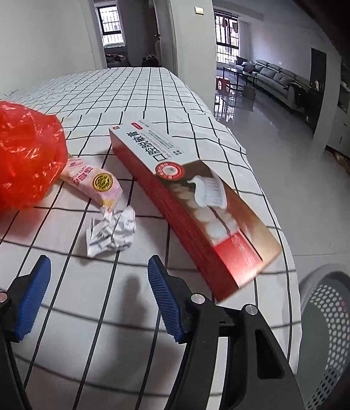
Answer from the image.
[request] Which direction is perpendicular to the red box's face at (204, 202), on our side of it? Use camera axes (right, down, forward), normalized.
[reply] [0.13, -0.67, -0.74]
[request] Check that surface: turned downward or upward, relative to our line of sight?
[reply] up
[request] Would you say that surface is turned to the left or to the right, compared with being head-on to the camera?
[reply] right
